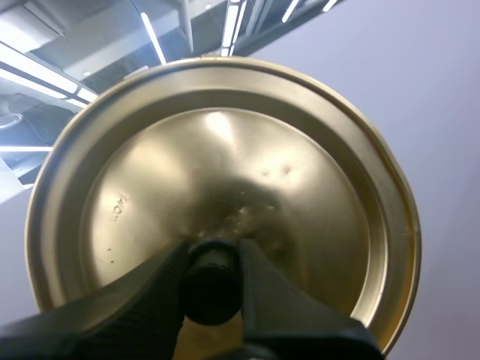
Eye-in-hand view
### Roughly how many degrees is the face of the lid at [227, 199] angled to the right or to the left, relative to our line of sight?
4° to the left

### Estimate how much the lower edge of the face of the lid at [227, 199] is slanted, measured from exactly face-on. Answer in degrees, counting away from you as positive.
6

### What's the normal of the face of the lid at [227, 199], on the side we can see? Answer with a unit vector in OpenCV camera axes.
[-0.03, 0.04, -1.00]

